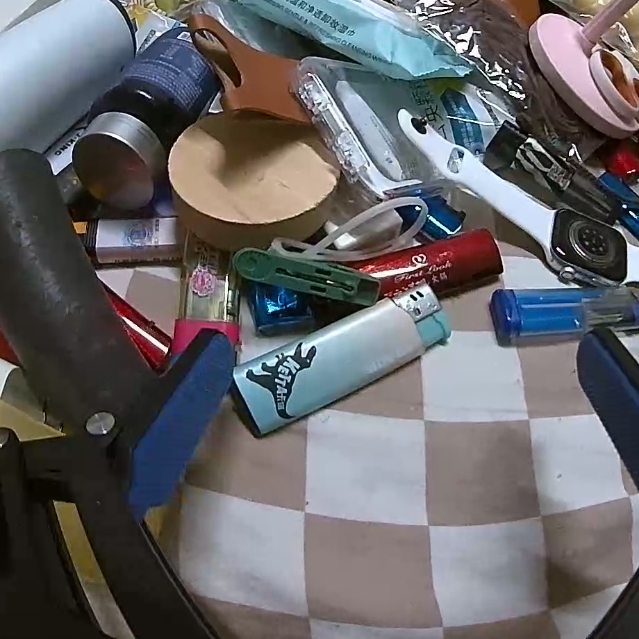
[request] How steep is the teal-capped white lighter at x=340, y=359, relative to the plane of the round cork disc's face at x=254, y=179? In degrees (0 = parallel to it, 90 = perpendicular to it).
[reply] 2°
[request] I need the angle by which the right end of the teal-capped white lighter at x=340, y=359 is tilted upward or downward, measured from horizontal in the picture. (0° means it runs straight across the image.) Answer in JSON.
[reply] {"direction": "up", "degrees": 27}
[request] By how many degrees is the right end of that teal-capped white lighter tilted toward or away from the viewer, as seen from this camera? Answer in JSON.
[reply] {"direction": "away", "degrees": 15}
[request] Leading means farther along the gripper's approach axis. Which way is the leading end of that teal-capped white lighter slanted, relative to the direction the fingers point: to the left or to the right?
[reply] Right
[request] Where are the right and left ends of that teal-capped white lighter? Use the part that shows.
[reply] x=441, y=305 and x=237, y=408
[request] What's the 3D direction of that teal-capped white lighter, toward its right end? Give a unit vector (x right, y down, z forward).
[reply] x=0.88, y=-0.42, z=0.24
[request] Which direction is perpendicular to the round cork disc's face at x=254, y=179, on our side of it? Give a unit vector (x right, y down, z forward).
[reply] x=0.10, y=-0.39, z=-0.91
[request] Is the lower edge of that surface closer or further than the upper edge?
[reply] Closer
